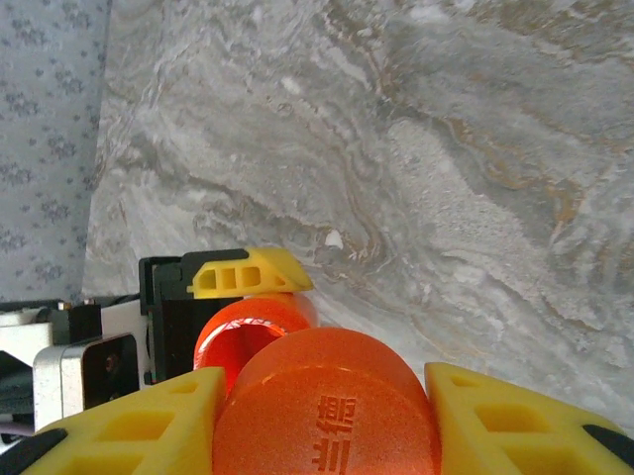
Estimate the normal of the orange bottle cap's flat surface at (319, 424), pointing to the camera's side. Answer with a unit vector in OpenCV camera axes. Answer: (-0.06, 0.15, -0.99)
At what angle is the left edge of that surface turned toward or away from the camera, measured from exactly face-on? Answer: away by 4 deg
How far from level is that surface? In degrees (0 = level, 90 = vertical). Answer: 33 deg
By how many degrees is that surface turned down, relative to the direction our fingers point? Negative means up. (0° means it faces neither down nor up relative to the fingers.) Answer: -17
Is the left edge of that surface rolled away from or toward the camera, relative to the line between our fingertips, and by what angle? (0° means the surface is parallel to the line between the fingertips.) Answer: away by 3 deg
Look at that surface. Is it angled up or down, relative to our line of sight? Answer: down
